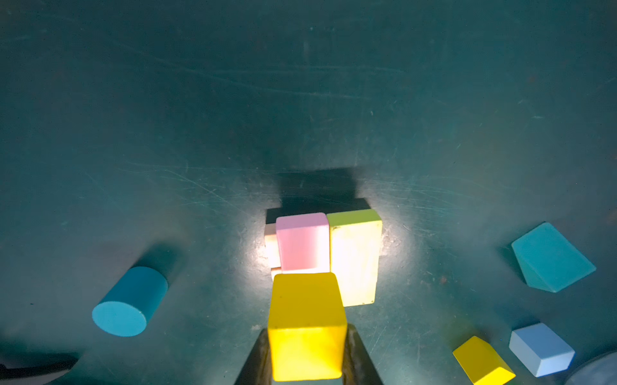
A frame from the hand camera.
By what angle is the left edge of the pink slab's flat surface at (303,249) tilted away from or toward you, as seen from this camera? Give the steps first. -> Normal (right, down, forward): x=0.06, y=0.31, z=-0.95
Result: 3 degrees toward.
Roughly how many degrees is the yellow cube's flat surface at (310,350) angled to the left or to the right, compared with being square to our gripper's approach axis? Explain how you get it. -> Normal (right, down, forward): x=0.03, y=0.27, z=-0.96
Fingers: x=-0.03, y=-0.37, z=0.93
Result: 0 degrees.
